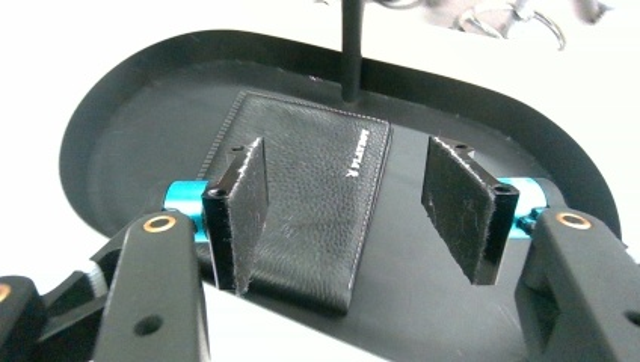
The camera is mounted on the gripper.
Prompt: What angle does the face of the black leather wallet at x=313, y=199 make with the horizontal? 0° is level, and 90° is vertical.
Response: 2 degrees

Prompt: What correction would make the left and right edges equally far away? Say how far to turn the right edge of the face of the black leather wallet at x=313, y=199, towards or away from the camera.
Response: turn it away from the camera by 3 degrees

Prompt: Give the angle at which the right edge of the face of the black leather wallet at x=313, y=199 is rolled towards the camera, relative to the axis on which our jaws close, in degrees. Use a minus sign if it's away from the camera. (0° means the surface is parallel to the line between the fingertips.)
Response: 2

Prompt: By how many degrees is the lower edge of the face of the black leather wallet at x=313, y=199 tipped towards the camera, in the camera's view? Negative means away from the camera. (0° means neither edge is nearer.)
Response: 24

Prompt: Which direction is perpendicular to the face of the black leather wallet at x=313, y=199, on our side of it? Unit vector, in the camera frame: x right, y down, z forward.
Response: [-0.03, -0.45, -0.89]

